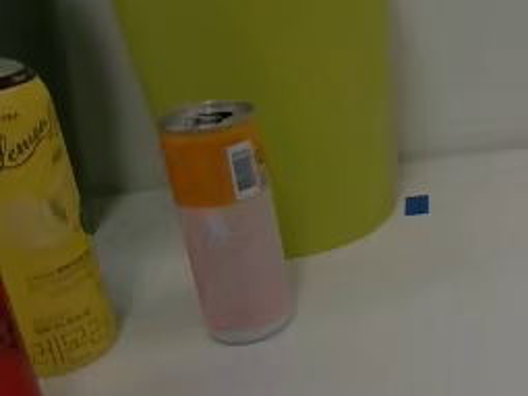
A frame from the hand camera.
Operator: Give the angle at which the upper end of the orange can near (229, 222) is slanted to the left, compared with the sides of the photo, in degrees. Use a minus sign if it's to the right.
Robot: 12
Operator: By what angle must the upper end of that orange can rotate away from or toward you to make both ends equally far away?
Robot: Turn it away from me by 24 degrees.
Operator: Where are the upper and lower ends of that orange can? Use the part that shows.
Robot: (202, 102) and (255, 342)
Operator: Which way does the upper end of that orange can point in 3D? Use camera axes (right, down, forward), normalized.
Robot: [-0.18, -0.91, -0.37]
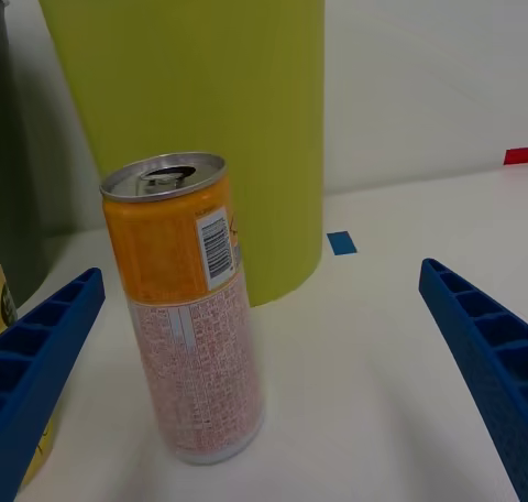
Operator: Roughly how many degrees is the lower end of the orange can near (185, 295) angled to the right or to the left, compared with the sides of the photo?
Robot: Right by 11 degrees.
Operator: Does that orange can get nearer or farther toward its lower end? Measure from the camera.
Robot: Farther.
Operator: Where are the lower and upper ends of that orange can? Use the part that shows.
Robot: (219, 460) and (157, 156)
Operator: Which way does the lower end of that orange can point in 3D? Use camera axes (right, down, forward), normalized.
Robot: [0.12, 0.87, 0.48]
